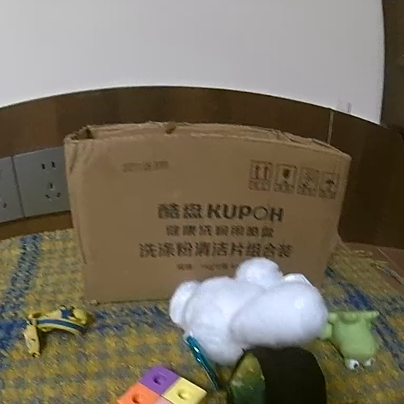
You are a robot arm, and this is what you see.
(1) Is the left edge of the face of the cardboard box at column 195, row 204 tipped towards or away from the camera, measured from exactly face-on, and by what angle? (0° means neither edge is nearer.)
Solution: 10° towards the camera
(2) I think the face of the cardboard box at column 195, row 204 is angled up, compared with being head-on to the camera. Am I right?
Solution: no
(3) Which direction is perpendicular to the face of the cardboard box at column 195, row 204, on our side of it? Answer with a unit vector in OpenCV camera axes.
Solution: (0.18, 0.32, -0.93)
